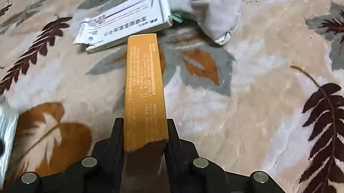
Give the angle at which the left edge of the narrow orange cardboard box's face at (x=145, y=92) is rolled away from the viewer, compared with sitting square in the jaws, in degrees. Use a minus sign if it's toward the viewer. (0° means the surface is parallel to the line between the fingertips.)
4
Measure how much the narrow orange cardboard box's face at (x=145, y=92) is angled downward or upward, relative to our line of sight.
Up by 43 deg
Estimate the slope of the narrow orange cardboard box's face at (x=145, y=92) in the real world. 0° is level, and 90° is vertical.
15 deg
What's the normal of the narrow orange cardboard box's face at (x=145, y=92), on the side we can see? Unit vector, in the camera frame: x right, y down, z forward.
(0.04, -0.66, -0.75)
